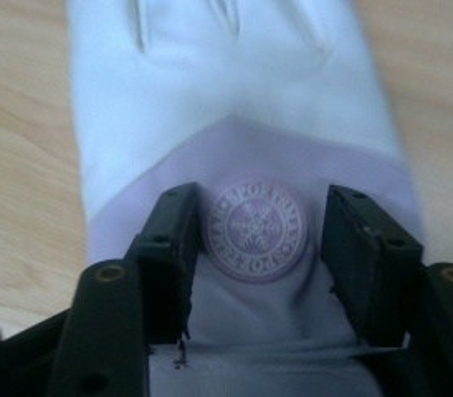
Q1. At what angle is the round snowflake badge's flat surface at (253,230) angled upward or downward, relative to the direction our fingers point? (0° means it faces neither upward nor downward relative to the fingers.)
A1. Upward by 28°.

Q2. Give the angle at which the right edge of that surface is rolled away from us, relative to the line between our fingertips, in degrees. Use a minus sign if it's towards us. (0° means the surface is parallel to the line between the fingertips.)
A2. -3

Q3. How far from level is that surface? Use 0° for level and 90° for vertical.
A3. 6°.

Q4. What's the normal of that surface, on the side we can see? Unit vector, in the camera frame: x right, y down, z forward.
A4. (-0.05, -0.18, -0.98)

